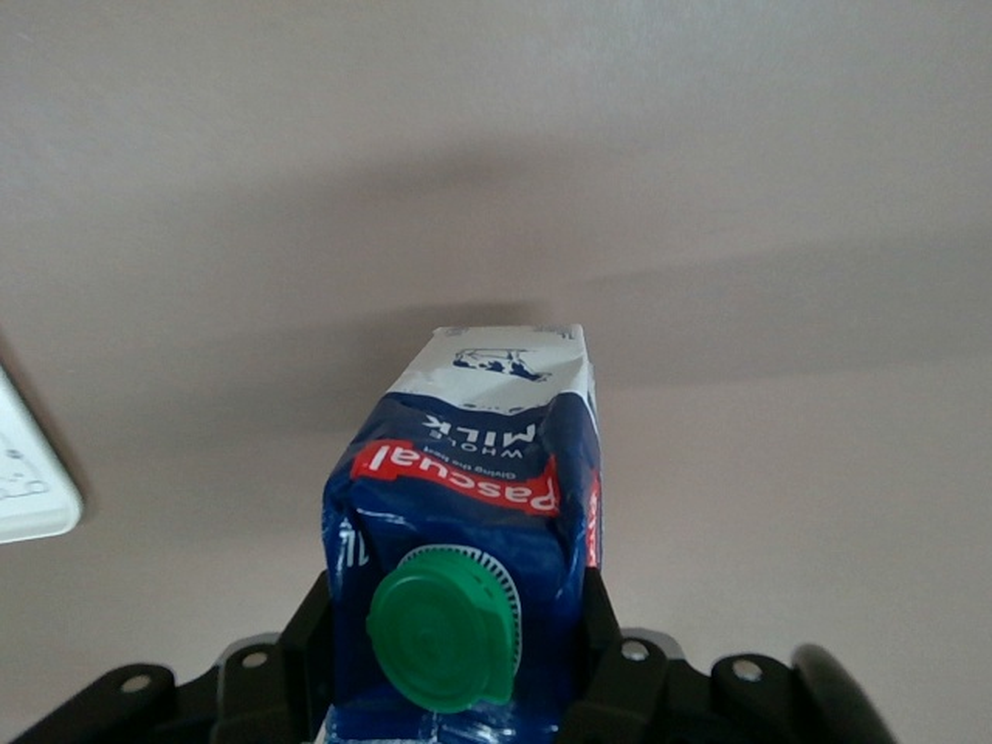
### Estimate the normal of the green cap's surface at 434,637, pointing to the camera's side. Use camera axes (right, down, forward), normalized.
x=-0.24, y=0.19, z=-0.95

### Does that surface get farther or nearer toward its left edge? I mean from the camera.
farther

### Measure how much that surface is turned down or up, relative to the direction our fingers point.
5 degrees down

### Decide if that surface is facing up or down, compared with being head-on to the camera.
down

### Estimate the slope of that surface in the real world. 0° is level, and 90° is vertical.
16 degrees

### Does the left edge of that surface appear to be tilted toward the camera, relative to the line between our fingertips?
no

